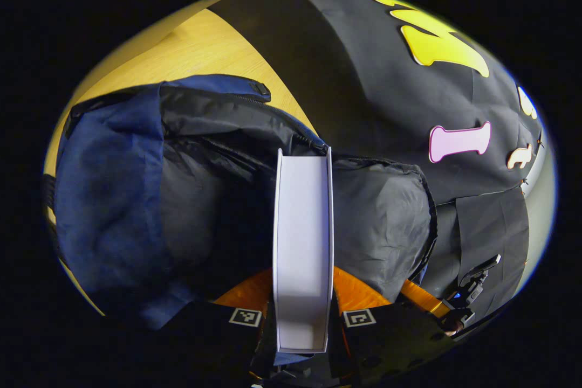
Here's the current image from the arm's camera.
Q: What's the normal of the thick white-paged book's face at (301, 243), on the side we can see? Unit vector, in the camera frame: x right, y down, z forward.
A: (-0.10, -0.28, -0.95)
